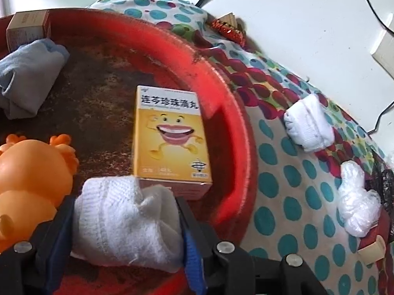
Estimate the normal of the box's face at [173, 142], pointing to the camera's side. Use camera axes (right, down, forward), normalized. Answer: [0.32, -0.56, -0.76]
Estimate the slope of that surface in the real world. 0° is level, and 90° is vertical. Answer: 2 deg.
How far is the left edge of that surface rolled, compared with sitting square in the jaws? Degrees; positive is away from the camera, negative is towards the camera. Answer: -4
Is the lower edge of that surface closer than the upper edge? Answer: Yes.
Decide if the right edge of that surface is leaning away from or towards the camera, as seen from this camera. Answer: Away.
